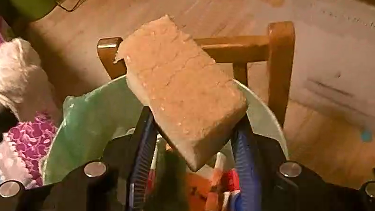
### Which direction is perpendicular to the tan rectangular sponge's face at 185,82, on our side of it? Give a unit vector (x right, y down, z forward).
x=-0.07, y=-0.38, z=-0.92

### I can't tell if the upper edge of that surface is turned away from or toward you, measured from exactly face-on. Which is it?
away

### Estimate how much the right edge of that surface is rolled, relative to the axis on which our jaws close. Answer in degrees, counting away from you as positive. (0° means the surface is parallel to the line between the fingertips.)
-3

